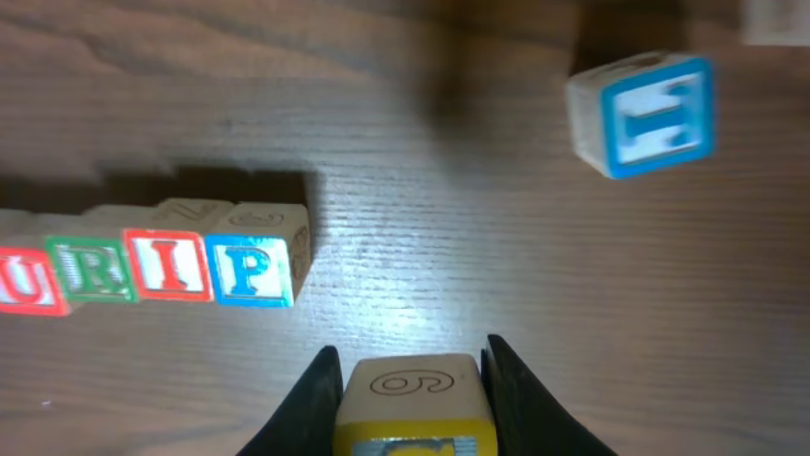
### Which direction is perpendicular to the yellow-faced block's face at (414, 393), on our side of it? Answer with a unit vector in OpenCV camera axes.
[-0.02, -0.98, -0.19]

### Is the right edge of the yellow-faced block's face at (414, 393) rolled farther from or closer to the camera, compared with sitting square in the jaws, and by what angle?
2 degrees closer to the camera

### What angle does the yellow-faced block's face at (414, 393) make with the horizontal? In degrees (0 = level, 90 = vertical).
77 degrees

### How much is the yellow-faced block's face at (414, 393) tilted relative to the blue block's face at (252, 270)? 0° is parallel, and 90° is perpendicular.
78 degrees

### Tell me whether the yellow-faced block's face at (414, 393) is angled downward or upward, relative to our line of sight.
upward

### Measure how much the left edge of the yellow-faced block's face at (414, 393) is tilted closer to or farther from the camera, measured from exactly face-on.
1 degree farther from the camera

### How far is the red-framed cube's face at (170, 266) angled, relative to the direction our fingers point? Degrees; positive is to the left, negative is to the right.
3

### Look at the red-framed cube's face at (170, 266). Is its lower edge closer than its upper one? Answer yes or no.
no

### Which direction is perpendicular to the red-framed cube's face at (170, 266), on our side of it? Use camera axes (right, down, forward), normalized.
[-0.04, 0.41, -0.91]

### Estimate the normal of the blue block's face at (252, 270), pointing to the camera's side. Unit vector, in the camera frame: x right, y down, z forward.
[-0.04, 0.39, -0.92]

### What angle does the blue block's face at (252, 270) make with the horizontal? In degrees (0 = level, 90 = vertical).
1 degree

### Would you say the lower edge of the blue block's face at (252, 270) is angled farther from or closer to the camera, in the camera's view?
farther from the camera

